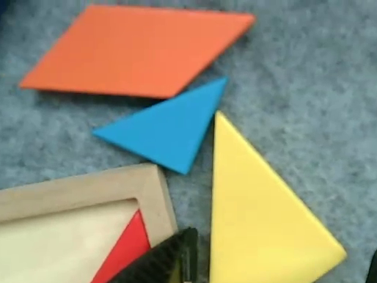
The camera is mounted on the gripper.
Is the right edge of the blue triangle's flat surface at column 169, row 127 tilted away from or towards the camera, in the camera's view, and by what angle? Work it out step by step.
Normal (right, down, forward): (-0.14, 0.16, -0.98)
Result: 11 deg towards the camera
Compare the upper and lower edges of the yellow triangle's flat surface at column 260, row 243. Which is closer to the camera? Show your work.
Normal (right, down, forward): (-0.12, 0.17, -0.98)
Result: the upper edge
